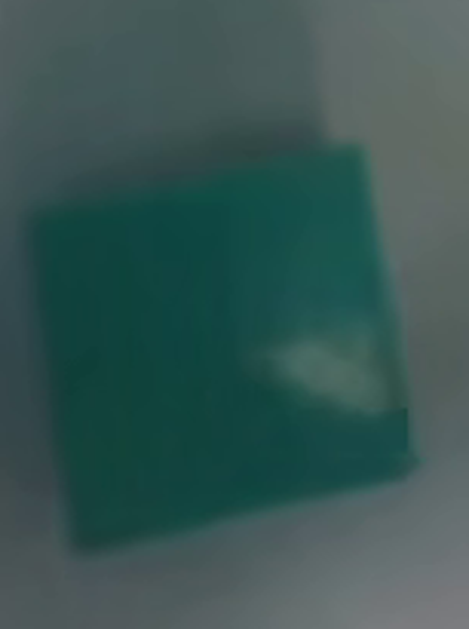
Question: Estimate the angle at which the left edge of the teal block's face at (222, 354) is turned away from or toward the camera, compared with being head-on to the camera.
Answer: 0°

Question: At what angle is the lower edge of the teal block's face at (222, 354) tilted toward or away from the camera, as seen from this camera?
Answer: 0°

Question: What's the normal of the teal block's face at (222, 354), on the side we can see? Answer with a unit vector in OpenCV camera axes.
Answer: x=0.00, y=-0.01, z=-1.00

